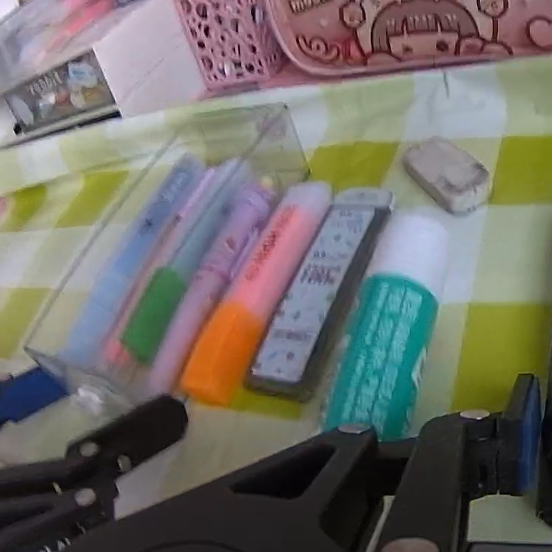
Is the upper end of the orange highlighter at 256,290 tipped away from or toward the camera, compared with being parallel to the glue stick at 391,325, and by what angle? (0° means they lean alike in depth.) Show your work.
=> Ends: upper 320,180; lower 200,405
Axis, lower to upper (right, down, forward): x=0.43, y=-0.76, z=0.49
Other ends: upper 429,209; lower 359,442
Other axis, lower to upper: x=0.39, y=-0.73, z=0.56
Result: toward by 5°
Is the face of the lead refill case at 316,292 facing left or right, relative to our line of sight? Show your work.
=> Normal (right, down, forward): x=-0.39, y=-0.65, z=-0.65
Result: left
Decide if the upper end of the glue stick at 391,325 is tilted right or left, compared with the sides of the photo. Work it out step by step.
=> Ends: upper 429,209; lower 359,442
Result: right
